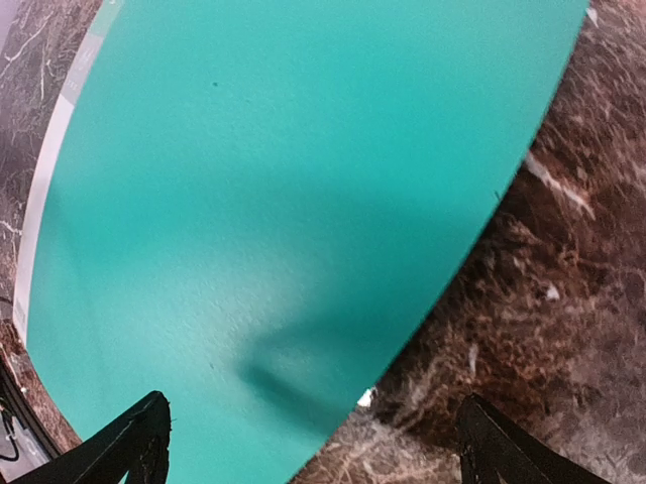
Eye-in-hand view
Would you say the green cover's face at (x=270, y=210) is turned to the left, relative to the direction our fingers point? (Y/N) Y
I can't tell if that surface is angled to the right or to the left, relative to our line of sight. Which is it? To the left.
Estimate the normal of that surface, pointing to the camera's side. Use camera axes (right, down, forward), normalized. x=-0.33, y=0.04, z=-0.94
